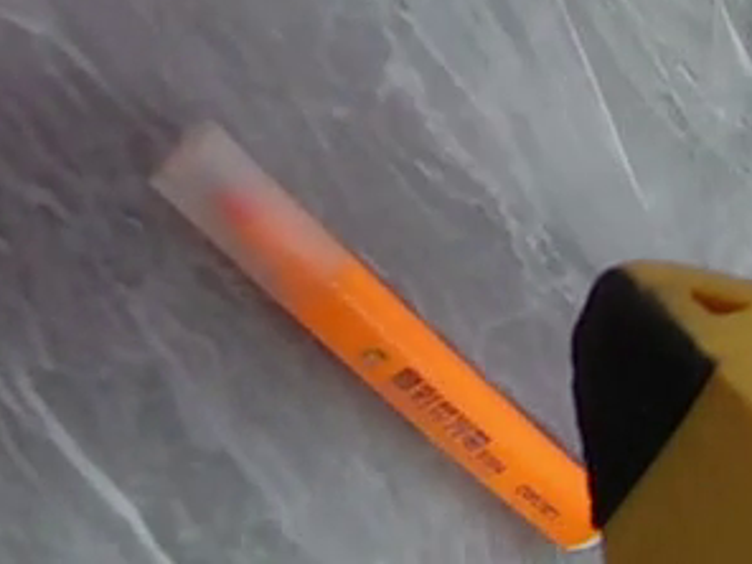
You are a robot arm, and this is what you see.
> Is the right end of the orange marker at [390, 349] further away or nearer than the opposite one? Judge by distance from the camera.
Further away
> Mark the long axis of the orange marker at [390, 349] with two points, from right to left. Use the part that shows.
[605, 529] and [174, 150]
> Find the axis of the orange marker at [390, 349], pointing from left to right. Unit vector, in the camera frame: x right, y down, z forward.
(0.65, 0.63, 0.43)
